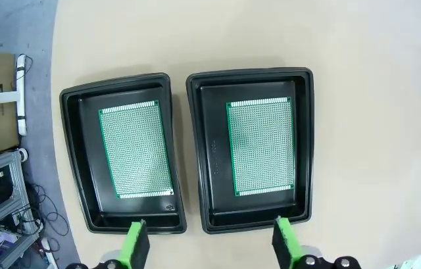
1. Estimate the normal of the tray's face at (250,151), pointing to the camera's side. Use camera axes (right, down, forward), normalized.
[0.00, 0.19, -0.98]
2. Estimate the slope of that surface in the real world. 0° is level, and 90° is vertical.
1°
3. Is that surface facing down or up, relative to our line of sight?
down
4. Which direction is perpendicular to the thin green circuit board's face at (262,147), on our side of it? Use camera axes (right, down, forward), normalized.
[0.01, 0.20, -0.98]
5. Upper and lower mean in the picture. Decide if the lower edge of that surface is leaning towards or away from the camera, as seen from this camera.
away
